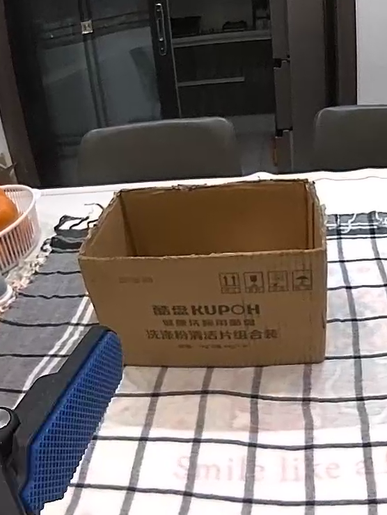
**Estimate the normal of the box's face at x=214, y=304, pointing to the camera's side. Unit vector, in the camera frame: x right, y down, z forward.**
[-0.15, 0.57, -0.81]

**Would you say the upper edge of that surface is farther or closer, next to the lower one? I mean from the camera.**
Closer.

